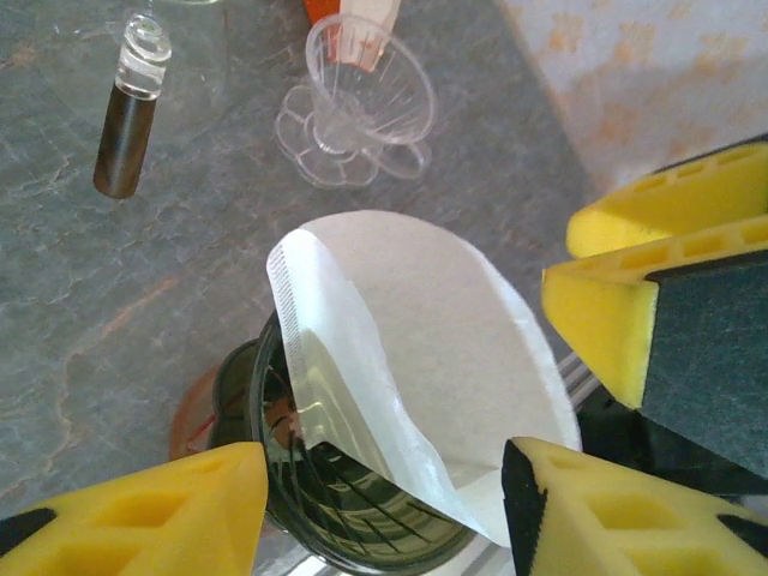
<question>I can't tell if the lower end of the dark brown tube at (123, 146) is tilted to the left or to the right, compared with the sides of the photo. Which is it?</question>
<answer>Left</answer>
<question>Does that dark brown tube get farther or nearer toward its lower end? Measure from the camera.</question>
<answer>Farther</answer>
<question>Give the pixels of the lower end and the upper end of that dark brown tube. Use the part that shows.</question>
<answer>(113, 198) and (133, 91)</answer>
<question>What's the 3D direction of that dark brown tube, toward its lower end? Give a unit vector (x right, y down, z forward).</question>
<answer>x=-0.45, y=0.73, z=0.51</answer>
